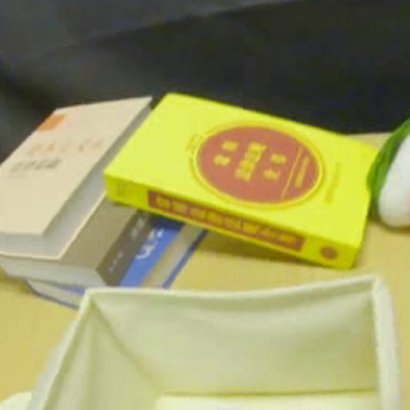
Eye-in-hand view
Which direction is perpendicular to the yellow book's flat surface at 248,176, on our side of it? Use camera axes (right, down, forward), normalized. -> [0.03, -0.63, -0.77]
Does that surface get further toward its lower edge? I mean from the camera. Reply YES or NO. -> NO
